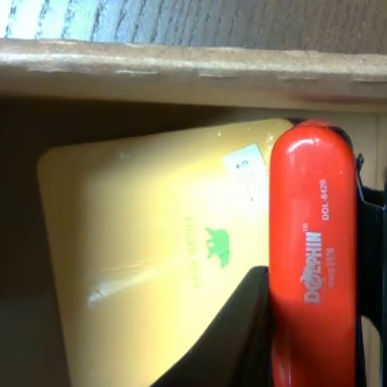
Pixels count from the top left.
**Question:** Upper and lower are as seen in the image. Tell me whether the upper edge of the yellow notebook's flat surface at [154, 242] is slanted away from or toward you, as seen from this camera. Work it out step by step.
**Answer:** Normal (right, down, forward): (-0.17, 0.14, -0.98)
Result: toward

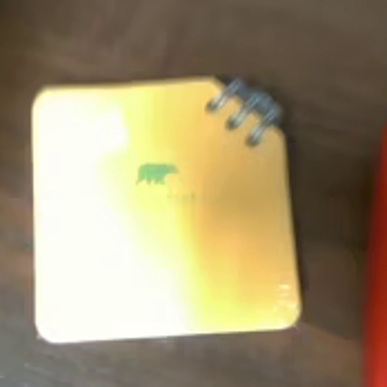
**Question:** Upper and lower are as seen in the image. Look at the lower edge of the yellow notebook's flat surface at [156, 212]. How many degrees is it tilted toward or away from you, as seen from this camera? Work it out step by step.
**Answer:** Normal (right, down, forward): (0.01, -0.19, -0.98)
Result: toward by 9°

